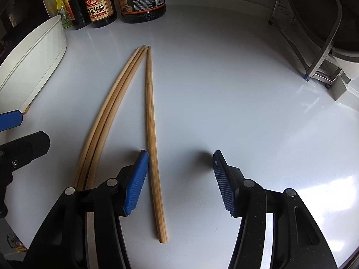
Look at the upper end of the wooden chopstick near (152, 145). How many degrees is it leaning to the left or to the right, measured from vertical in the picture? Left by 4°
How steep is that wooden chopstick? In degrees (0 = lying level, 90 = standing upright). 0°
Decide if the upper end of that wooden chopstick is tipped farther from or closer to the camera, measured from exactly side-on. Farther
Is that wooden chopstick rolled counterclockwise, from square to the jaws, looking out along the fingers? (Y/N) Y
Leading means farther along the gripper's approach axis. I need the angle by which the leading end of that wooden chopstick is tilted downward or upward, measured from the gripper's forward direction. Up by 47°
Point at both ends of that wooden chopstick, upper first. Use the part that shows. (150, 46) and (164, 243)
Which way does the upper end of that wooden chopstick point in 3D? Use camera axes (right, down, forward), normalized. (-0.13, -0.92, 0.38)
